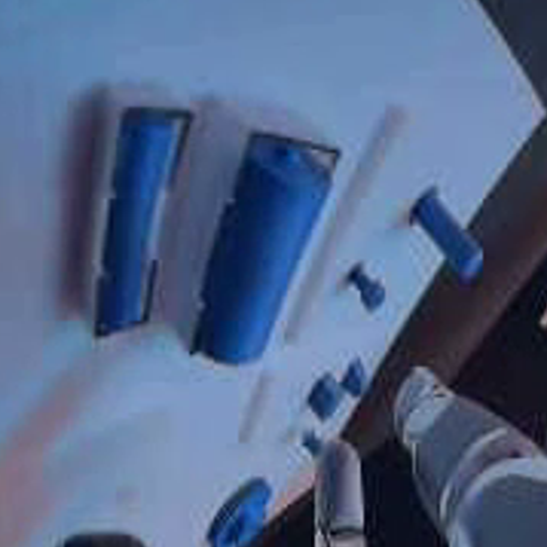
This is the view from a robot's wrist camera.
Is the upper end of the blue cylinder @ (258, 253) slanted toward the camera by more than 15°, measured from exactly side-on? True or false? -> True.
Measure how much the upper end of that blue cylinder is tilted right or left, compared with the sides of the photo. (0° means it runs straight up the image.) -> 18° right.
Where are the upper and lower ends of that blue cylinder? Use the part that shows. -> (296, 144) and (227, 362)
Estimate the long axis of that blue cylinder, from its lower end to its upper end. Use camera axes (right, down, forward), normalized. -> (0.33, -0.81, -0.48)
